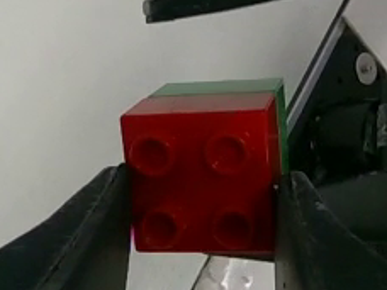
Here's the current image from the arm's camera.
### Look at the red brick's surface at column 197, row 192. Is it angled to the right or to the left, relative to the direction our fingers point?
To the left

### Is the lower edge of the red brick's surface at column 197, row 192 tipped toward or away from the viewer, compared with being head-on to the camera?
Away from the viewer

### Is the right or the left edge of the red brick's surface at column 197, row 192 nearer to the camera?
The right edge

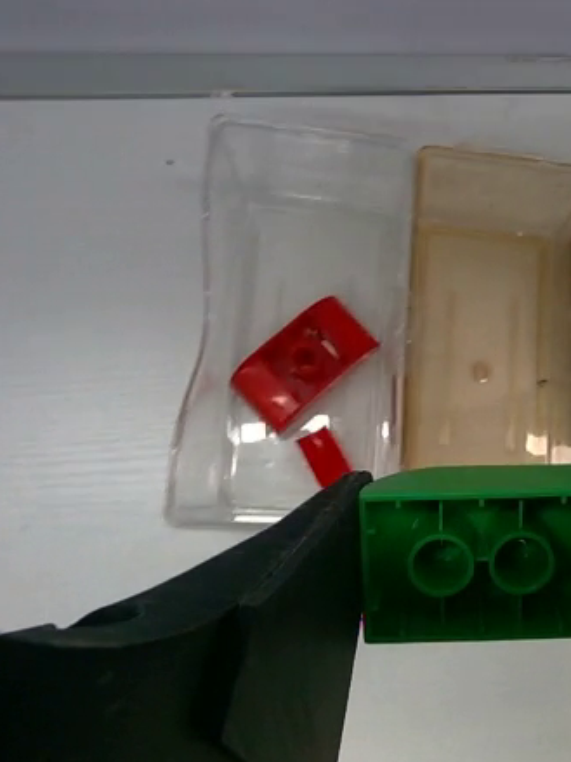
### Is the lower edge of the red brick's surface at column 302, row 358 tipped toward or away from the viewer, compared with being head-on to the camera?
Toward the viewer

